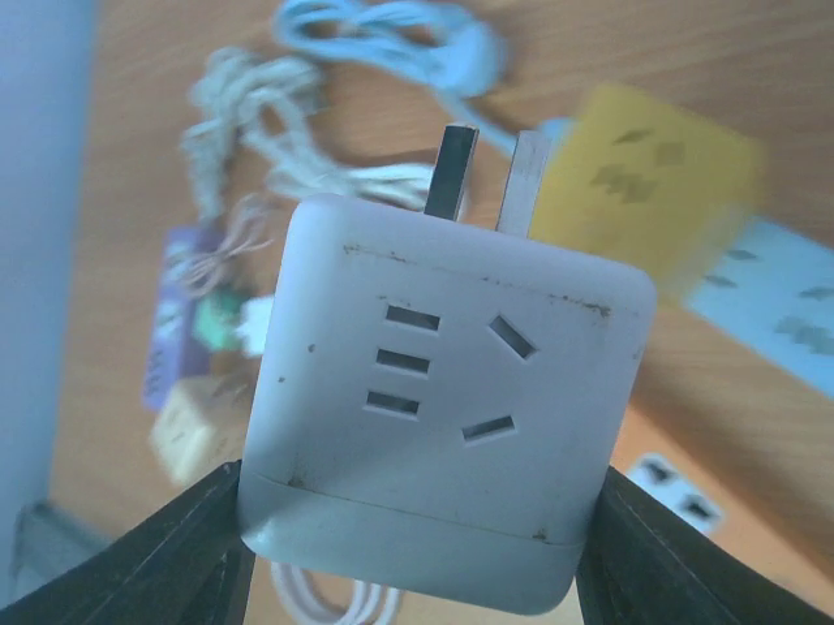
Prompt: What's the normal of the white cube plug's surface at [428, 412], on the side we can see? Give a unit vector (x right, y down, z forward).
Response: (0.00, 0.10, -0.99)

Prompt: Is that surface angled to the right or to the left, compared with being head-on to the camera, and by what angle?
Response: right by 1°

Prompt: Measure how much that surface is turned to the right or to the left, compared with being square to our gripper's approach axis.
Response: 0°

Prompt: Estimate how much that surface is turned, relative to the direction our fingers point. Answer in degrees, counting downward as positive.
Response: -20

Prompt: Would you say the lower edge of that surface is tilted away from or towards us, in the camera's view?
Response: away

